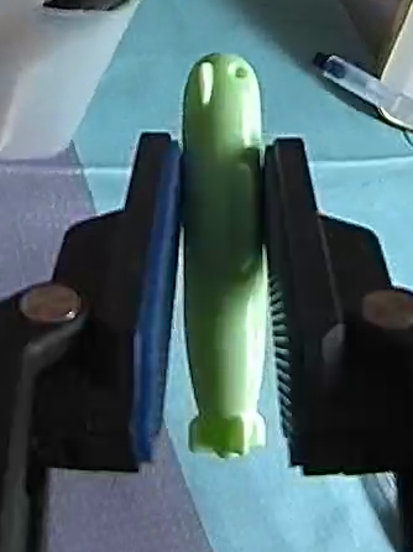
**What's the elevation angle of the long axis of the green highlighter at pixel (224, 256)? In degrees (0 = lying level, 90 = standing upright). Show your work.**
Ends: lower (230, 456); upper (218, 53)
Axis, upper to lower (right, down, forward): x=0.02, y=1.00, z=0.04
Up: x=0.40, y=-0.52, z=-0.75
Result: 33°

